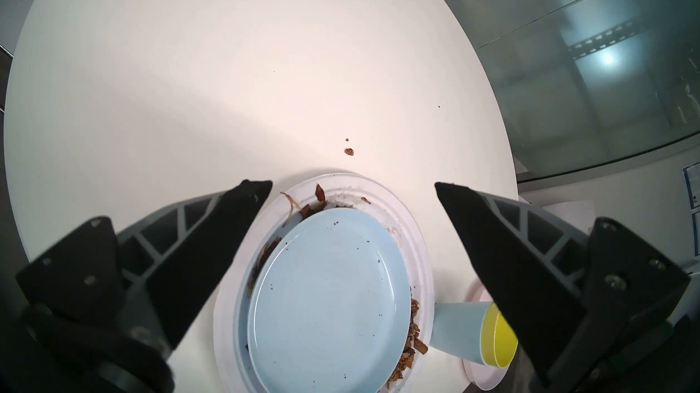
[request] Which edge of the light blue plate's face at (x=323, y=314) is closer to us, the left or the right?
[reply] left
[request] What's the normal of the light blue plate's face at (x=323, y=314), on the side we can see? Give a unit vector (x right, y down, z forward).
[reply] [0.65, -0.08, -0.75]
